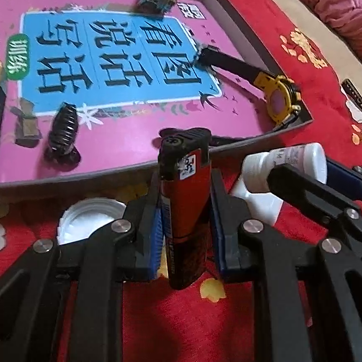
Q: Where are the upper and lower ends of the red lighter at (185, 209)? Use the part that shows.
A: (184, 128) and (187, 289)
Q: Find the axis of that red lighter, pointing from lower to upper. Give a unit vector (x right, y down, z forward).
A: x=-0.02, y=-0.86, z=-0.50
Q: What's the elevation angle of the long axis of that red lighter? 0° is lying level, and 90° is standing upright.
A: 45°
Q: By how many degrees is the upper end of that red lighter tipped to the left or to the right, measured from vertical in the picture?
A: Left by 1°
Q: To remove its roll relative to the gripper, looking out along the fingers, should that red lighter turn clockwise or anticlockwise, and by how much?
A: Turn it clockwise by 1°
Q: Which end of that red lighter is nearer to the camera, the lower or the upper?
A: Upper
